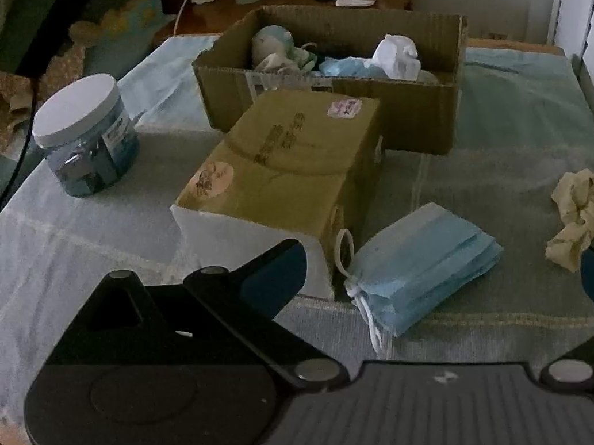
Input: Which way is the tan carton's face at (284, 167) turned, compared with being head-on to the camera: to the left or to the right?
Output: left
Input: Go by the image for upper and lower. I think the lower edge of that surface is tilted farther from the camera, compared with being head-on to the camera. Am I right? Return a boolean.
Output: false
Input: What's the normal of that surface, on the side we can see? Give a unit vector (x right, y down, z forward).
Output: (-0.17, -0.66, -0.73)
